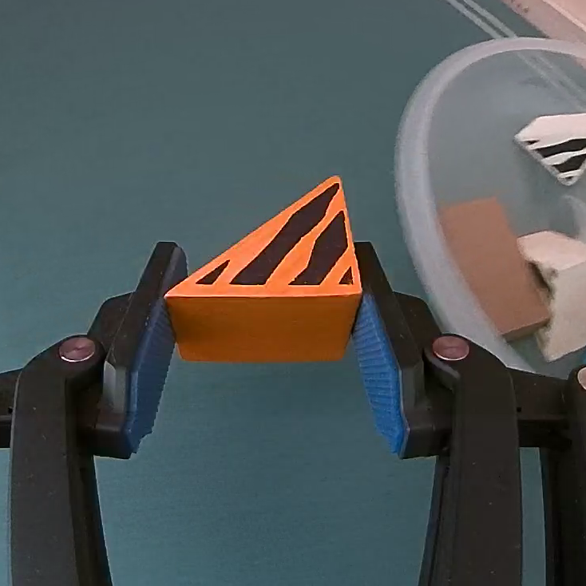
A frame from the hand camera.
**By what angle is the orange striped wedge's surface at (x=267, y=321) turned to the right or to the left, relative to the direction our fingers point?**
1 degree right

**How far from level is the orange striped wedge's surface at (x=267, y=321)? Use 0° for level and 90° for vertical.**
74 degrees

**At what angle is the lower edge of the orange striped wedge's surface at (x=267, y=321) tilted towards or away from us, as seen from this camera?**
54 degrees away

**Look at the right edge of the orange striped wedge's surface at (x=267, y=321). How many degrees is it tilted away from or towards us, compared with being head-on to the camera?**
2 degrees away

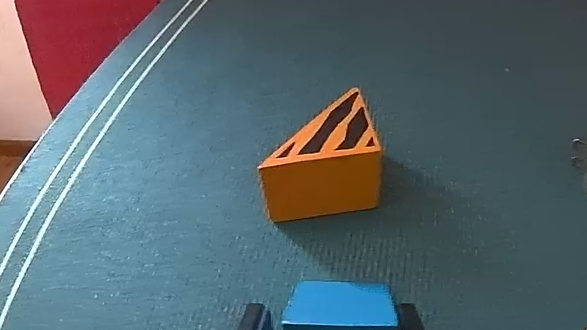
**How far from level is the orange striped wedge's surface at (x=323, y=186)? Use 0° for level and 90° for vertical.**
87 degrees

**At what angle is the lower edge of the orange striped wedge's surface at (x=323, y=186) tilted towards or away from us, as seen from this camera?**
44 degrees away

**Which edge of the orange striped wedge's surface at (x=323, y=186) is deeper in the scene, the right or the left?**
right

